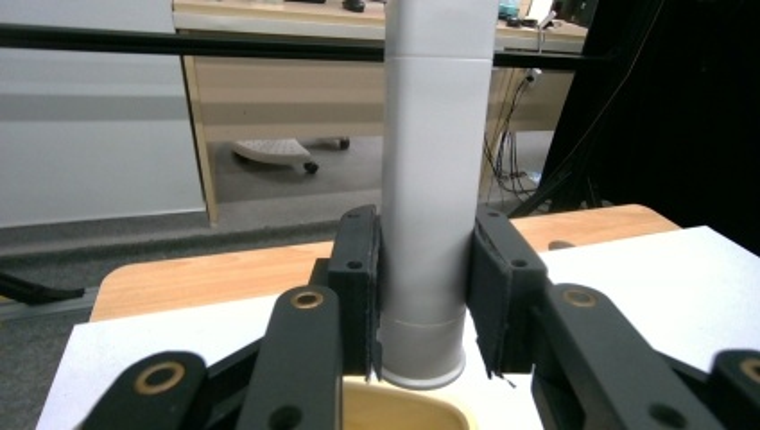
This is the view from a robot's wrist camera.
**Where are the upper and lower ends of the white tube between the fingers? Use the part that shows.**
444,0 and 415,388

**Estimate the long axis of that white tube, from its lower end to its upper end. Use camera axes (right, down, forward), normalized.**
x=0.04, y=-0.96, z=-0.28

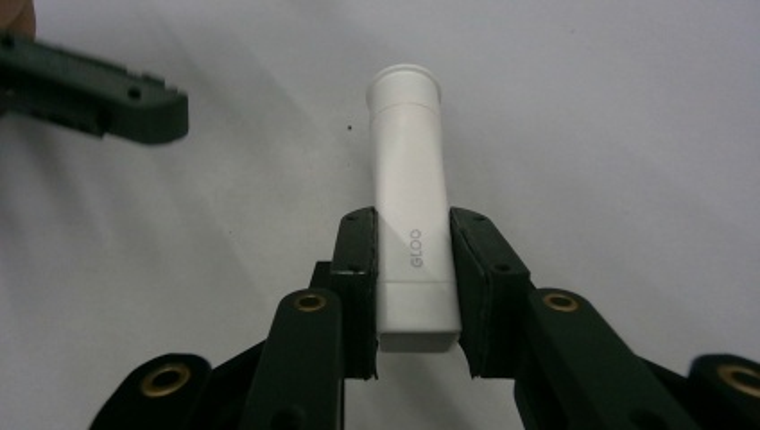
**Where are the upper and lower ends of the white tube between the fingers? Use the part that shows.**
401,65 and 420,351

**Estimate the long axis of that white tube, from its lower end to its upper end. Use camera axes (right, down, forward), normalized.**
x=-0.01, y=-0.85, z=0.53

